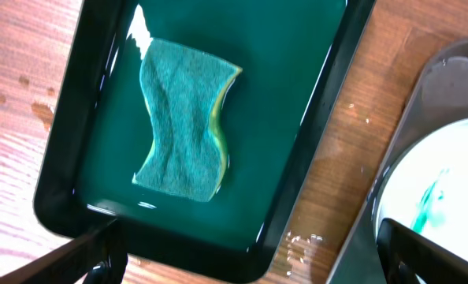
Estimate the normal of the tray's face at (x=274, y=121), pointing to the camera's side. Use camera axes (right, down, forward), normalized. (0.00, 0.15, -0.99)
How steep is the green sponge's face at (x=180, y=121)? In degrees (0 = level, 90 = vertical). 1°
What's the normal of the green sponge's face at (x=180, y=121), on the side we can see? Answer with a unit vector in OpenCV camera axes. (-0.02, 0.16, -0.99)
